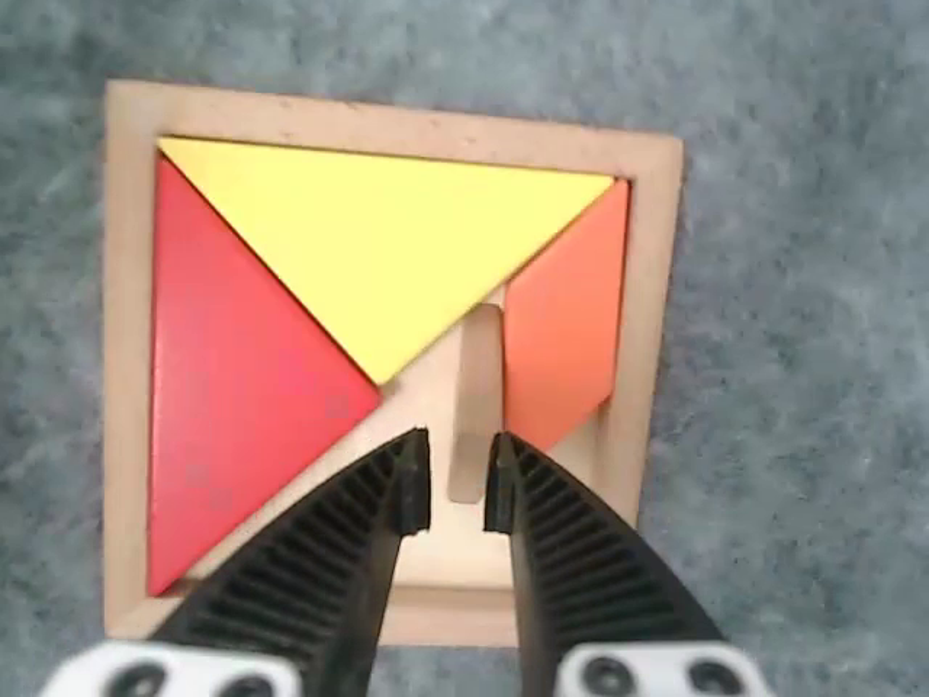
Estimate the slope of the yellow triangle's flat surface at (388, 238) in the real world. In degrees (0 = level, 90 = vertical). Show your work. Normal (right, down, forward): (0.06, 0.11, -0.99)
Up: (0.06, 0.13, -0.99)
Result: 1 deg.
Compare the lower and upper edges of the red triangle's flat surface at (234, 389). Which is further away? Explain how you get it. Normal (right, down, forward): (0.04, 0.14, -0.99)
Result: Lower.
